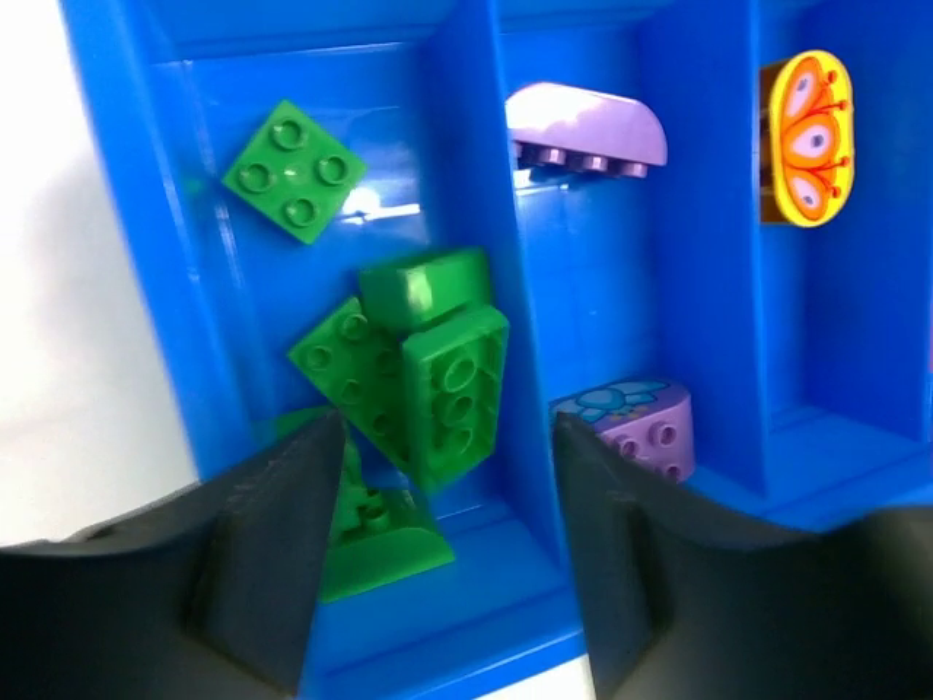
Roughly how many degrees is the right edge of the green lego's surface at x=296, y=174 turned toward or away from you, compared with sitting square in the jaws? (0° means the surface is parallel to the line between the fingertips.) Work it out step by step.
Normal (right, down, forward): x=0.28, y=0.20, z=-0.94
Line between the fingertips: x=1.00, y=-0.01, z=-0.01
Result: Away by 17°.

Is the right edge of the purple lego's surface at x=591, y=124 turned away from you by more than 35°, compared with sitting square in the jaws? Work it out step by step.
Normal (right, down, forward): x=0.28, y=0.21, z=-0.94
Line between the fingertips: x=1.00, y=-0.01, z=-0.01
Result: No.

